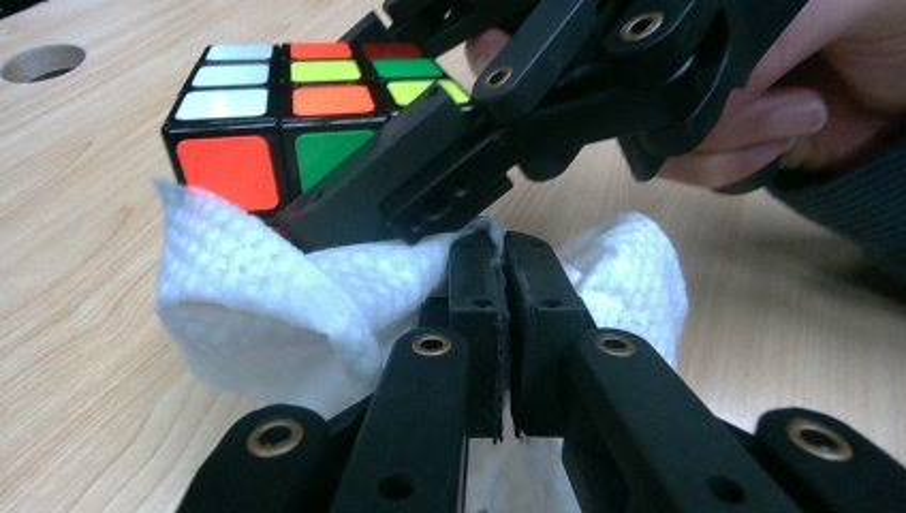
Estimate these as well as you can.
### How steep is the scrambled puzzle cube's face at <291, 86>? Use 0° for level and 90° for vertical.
12 degrees

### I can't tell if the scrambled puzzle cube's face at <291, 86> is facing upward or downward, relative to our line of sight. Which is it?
upward

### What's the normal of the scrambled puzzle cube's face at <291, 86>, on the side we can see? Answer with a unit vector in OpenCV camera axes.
(0.07, -0.76, -0.64)

